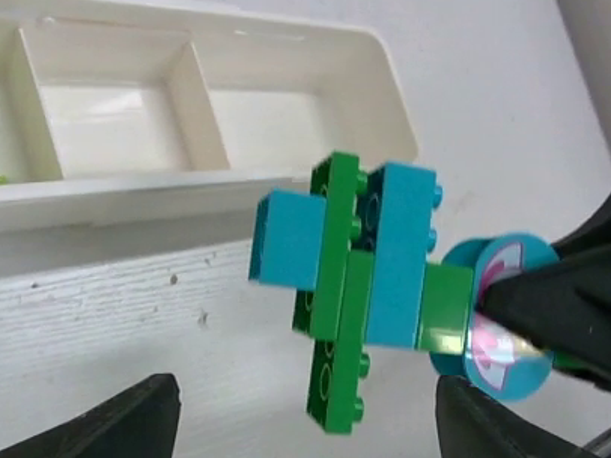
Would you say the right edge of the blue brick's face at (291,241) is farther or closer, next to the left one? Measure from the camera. Farther.
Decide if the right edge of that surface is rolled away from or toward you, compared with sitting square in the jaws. Away from me.
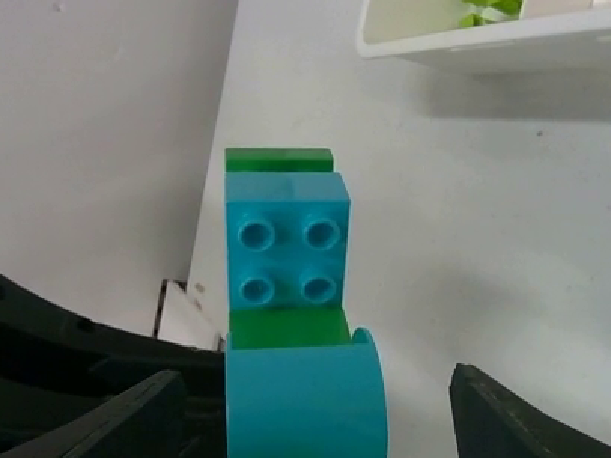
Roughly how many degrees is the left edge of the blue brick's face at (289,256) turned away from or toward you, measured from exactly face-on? Toward me by 3°.
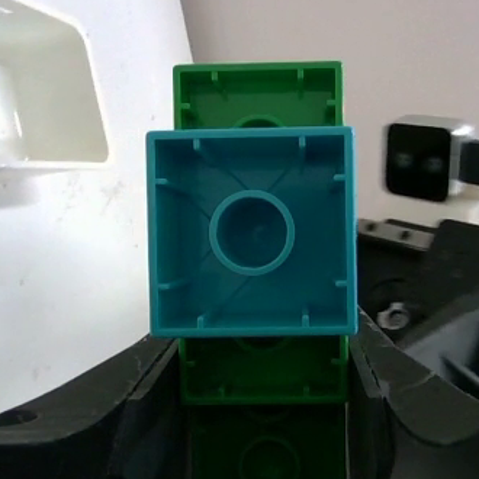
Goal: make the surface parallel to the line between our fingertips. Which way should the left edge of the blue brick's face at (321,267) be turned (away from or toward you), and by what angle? Turn it toward me by 1°.
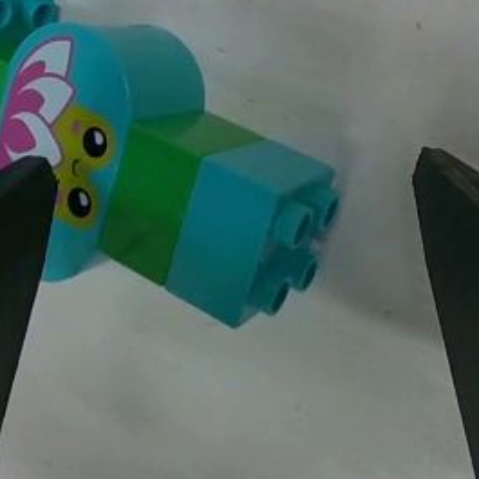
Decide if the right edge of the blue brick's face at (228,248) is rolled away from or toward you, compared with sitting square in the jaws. Toward me.
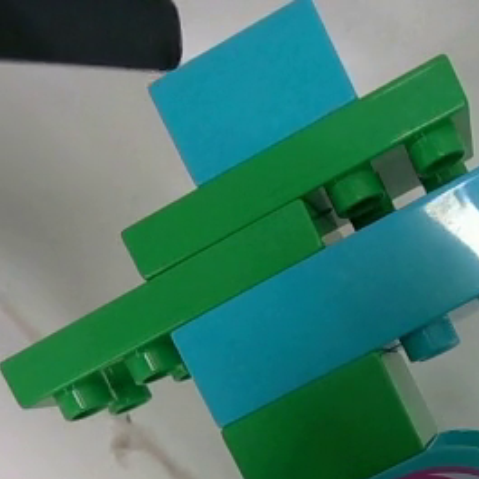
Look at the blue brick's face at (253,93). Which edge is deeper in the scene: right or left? The left edge.
